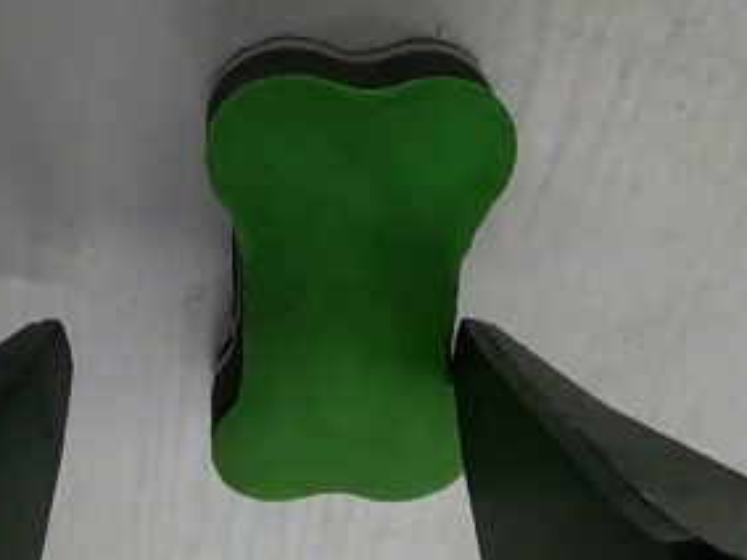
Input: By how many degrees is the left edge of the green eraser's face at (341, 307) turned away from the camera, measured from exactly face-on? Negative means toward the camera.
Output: -4
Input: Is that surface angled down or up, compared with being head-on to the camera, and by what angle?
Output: down by 31°
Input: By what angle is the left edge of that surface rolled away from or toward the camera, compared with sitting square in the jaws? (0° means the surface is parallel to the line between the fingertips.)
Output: 0°
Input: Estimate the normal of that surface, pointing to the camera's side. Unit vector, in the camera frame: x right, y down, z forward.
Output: x=0.08, y=0.50, z=-0.87
